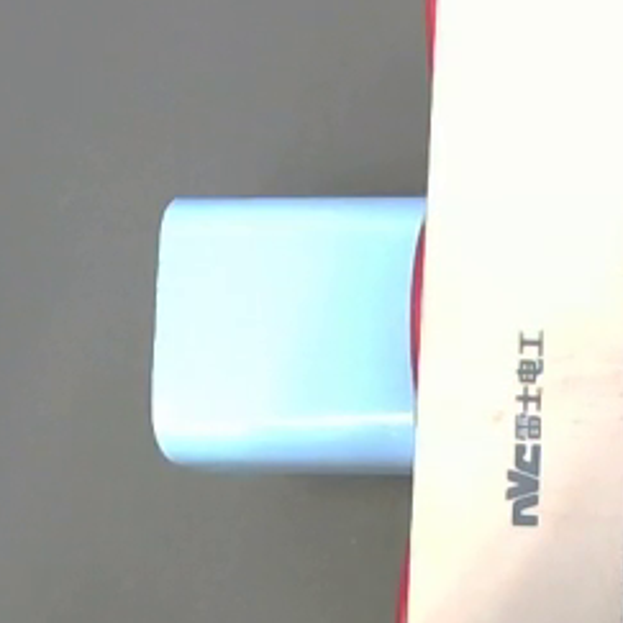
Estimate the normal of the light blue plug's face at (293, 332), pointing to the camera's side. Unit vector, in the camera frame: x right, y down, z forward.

x=-0.35, y=-0.24, z=-0.91

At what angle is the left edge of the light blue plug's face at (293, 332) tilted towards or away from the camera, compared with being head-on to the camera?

22° away.

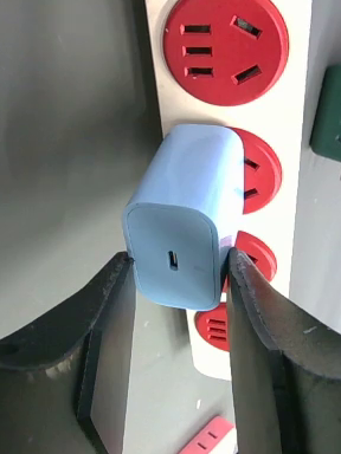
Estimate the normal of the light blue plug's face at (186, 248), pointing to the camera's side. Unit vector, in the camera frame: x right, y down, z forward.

x=-0.23, y=0.65, z=-0.73

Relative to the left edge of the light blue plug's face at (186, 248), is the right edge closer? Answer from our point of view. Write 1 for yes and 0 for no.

1

